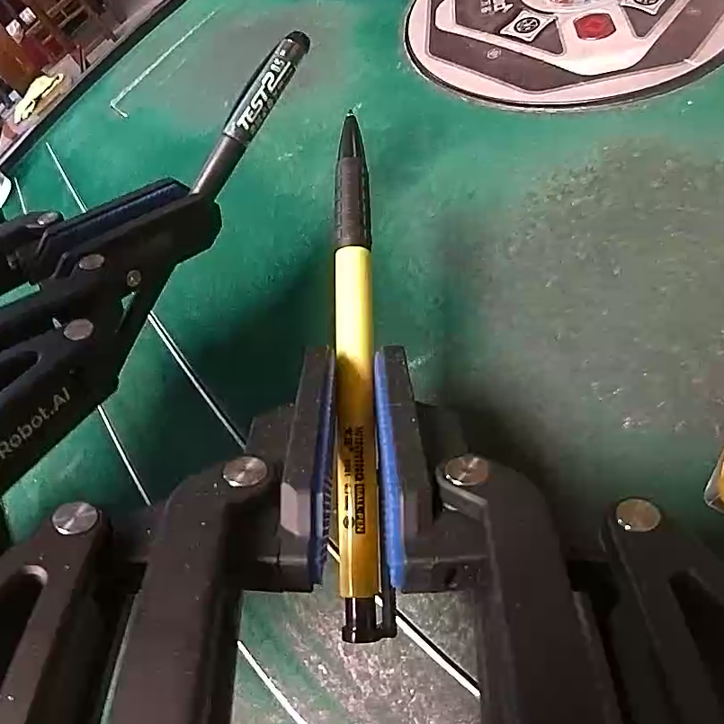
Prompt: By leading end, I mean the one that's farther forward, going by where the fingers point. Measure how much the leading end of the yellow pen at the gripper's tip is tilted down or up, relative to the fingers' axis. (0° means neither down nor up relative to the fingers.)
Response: up by 43°

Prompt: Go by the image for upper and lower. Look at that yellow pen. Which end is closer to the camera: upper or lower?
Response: lower

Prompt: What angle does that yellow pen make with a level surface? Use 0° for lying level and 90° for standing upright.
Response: 8°

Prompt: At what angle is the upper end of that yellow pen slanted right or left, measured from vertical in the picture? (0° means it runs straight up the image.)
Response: left by 1°

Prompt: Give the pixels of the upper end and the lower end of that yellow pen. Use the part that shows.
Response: (349, 111) and (362, 642)

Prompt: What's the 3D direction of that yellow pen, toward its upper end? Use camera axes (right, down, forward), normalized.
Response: (-0.03, -0.95, 0.30)

